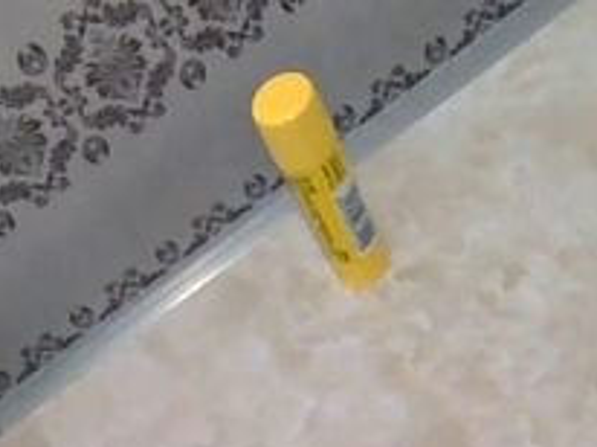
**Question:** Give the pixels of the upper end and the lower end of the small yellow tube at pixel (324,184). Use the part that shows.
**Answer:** (271,80) and (374,281)

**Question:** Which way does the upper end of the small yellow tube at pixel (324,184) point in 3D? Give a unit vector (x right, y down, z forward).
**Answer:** (-0.38, -0.62, -0.68)

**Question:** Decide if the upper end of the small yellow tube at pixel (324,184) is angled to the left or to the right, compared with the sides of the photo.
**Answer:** left

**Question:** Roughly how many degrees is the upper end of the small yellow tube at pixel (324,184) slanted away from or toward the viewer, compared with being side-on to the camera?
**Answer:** 43 degrees toward

